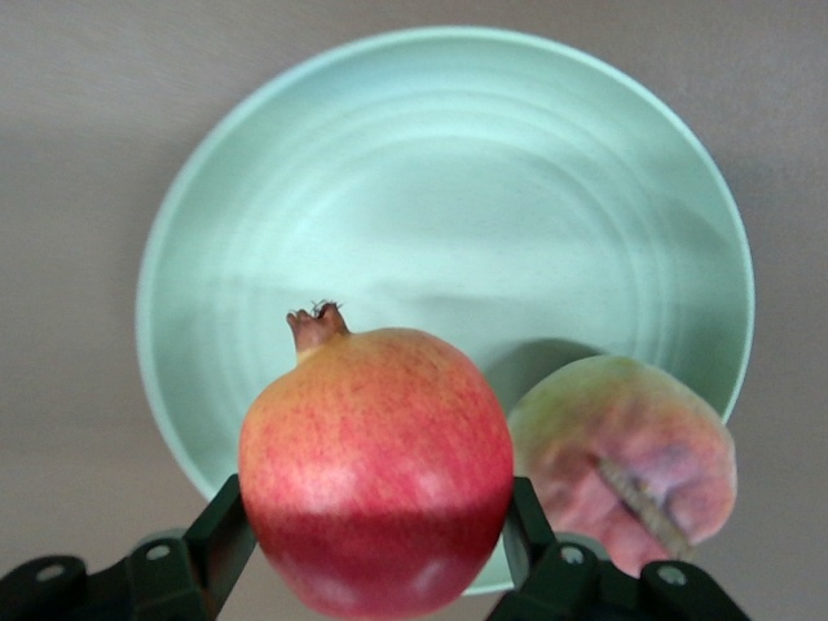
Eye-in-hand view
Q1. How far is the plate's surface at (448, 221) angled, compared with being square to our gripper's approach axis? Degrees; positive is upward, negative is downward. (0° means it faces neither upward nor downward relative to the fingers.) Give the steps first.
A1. Normal (right, down, forward): x=0.03, y=0.34, z=-0.94
Fingers: x=0.00, y=-0.11, z=0.99
Result: -13

